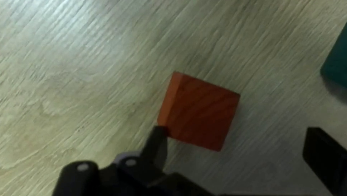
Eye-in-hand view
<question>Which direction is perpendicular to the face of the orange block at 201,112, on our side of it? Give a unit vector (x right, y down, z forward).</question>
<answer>x=0.13, y=0.13, z=-0.98</answer>
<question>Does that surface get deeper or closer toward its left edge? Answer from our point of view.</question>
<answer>Closer</answer>
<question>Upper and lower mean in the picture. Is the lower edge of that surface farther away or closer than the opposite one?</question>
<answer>Farther away</answer>
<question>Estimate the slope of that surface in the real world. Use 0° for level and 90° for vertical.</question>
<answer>1°</answer>
